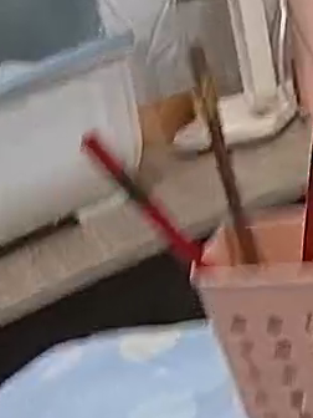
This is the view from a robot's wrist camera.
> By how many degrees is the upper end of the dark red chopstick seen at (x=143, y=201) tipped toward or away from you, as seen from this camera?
toward by 15 degrees
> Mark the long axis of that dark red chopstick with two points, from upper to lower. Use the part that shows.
(x=84, y=134) and (x=203, y=267)
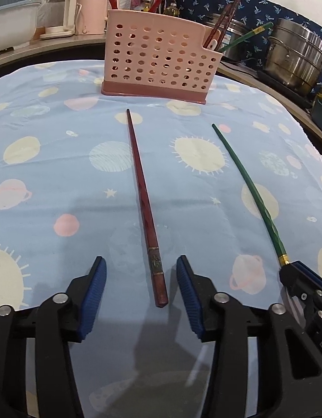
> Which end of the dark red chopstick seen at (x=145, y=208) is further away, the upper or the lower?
upper
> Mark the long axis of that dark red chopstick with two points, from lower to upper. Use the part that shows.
(x=163, y=307) and (x=127, y=109)
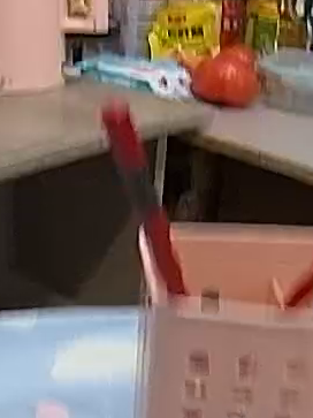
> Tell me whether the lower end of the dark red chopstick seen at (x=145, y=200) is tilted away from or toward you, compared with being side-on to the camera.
away
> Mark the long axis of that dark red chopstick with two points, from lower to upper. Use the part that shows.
(x=179, y=297) and (x=110, y=103)
